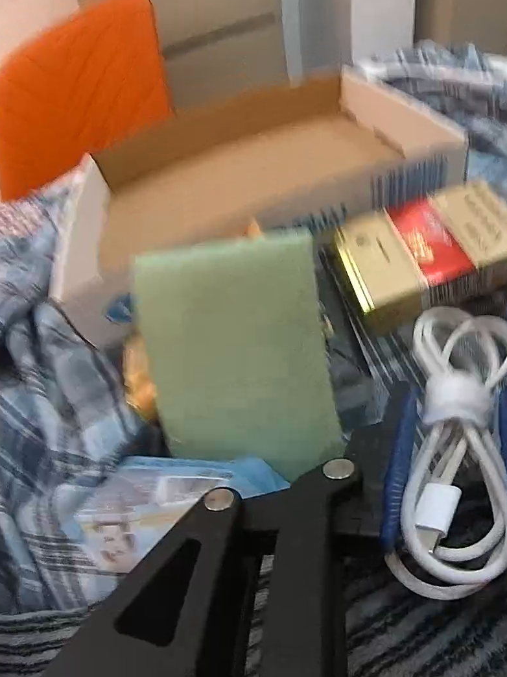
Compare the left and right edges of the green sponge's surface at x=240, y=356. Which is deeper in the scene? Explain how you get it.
Normal (right, down, forward): [-0.26, 0.21, -0.94]
Result: Left
